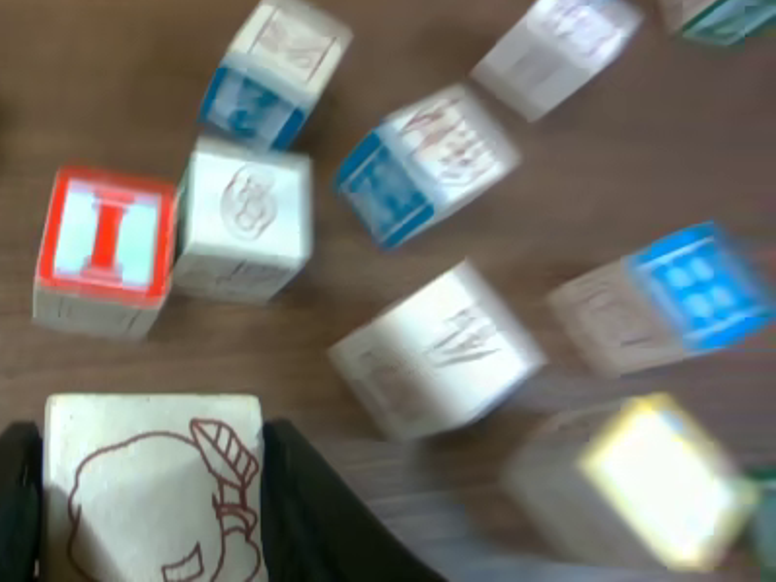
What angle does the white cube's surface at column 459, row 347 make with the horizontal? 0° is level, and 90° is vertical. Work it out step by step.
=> Normal (right, down, forward): (0.46, -0.32, -0.83)
Up: (0.48, -0.34, -0.81)
Result: 2°
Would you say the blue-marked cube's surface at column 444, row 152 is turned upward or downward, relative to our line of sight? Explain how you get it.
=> Normal (right, down, forward): (0.49, -0.31, -0.82)
Result: Up
